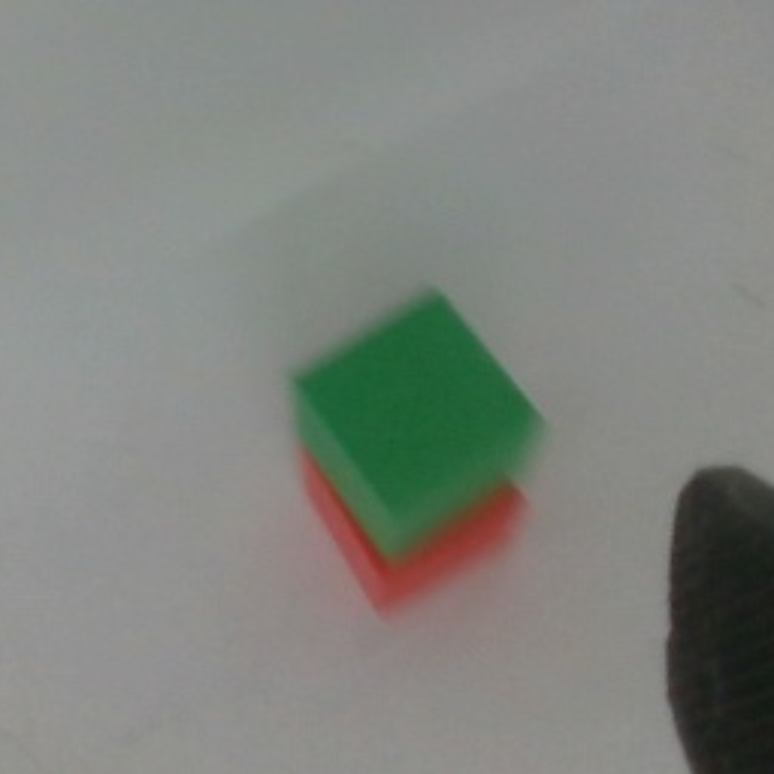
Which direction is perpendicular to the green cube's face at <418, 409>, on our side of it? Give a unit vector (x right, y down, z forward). x=0.07, y=-0.27, z=-0.96
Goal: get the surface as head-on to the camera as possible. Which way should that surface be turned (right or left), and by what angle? turn it 6 degrees left
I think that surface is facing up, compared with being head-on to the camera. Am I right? yes
